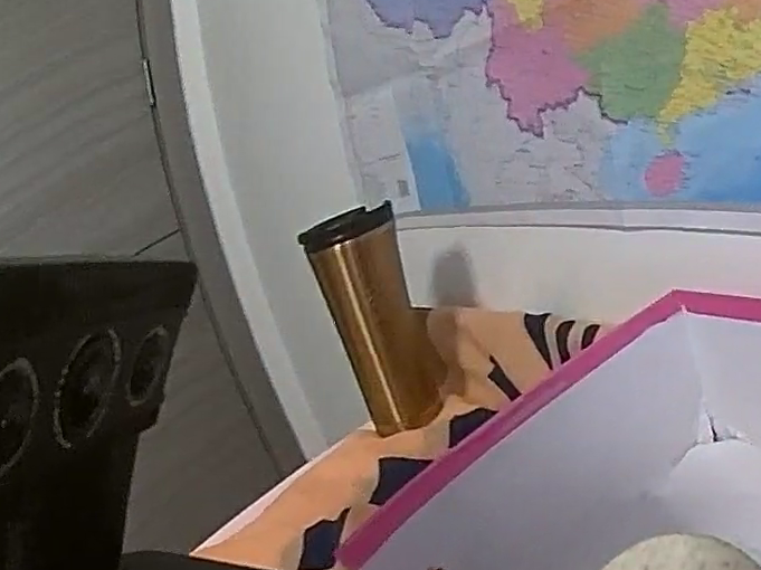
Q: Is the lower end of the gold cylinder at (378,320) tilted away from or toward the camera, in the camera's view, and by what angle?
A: 18 degrees away
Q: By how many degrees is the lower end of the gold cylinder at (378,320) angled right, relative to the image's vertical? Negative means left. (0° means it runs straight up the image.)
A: 21
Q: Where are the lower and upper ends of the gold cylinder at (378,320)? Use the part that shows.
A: (421,426) and (341,213)
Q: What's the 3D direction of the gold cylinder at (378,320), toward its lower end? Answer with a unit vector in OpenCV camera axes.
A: x=0.36, y=0.90, z=0.26
